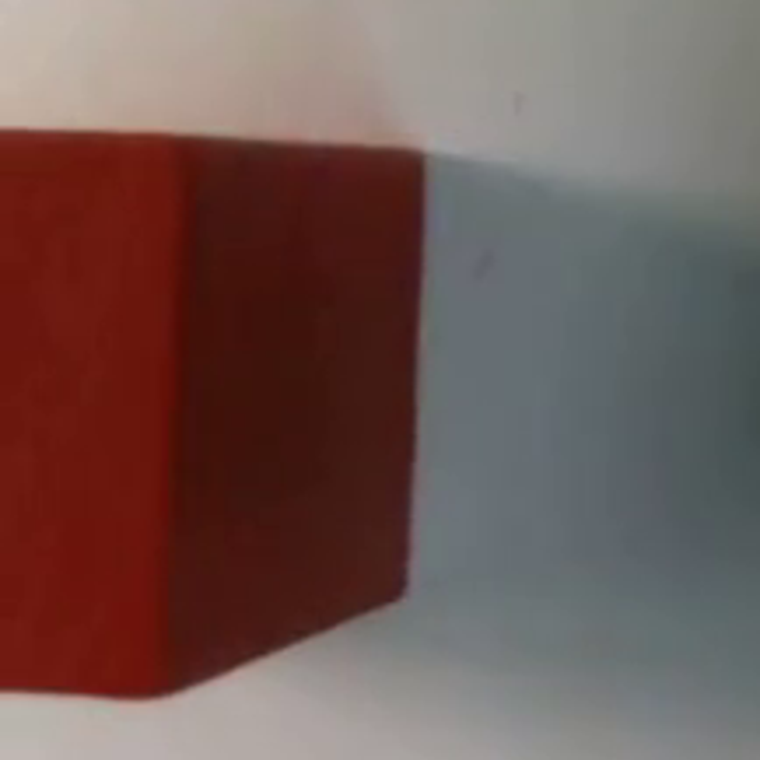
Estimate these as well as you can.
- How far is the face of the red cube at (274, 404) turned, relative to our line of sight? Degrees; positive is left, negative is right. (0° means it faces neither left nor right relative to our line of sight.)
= -63
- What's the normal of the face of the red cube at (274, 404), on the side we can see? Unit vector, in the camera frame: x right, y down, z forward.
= [0.91, 0.06, -0.41]
